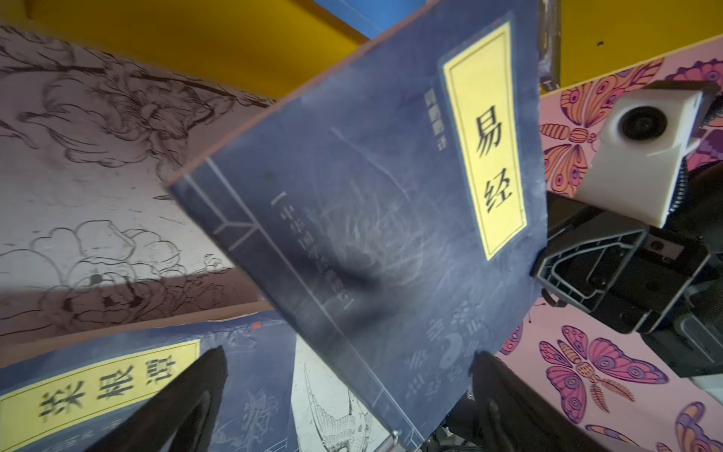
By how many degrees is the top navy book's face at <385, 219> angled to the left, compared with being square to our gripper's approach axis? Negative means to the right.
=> -27
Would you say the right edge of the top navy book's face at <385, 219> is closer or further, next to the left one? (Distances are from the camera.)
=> Further.
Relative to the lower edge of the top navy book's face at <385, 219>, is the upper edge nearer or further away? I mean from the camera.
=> Nearer.
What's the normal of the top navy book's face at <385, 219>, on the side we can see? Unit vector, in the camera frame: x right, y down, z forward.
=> (0.51, 0.33, -0.79)
